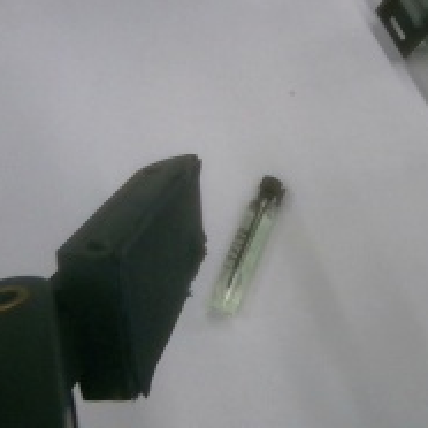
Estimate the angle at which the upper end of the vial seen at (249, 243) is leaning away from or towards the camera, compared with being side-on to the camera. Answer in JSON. {"direction": "away", "degrees": 10}
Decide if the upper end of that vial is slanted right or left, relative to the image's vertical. right
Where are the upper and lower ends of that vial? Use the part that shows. (277, 178) and (220, 312)
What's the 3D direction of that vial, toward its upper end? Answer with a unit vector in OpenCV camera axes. (0.40, -0.90, 0.19)
